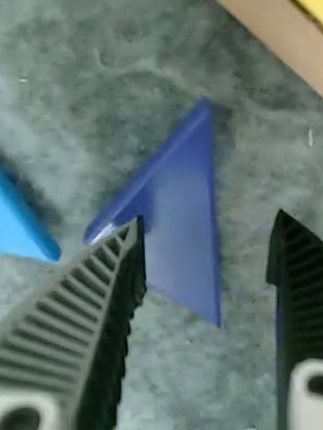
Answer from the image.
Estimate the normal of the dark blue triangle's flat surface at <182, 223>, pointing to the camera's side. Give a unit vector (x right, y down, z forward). x=-0.06, y=0.58, z=-0.81
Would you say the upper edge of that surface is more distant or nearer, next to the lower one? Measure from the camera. nearer
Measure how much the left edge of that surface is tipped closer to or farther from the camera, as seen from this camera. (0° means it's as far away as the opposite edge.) farther from the camera by 2 deg
